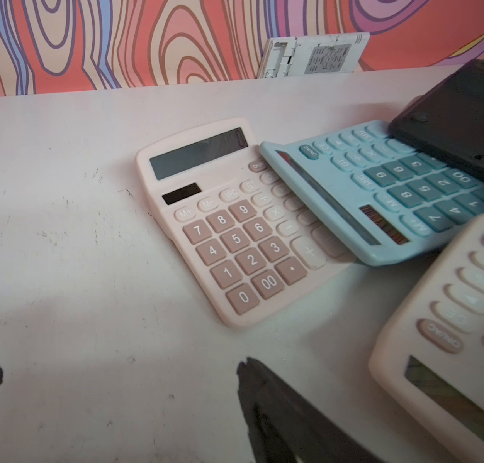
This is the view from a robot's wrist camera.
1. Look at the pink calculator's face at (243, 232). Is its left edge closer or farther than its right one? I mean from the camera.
Closer.
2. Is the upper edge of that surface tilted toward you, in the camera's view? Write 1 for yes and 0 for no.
0
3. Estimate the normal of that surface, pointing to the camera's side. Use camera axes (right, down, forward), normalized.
[0.42, -0.49, -0.76]
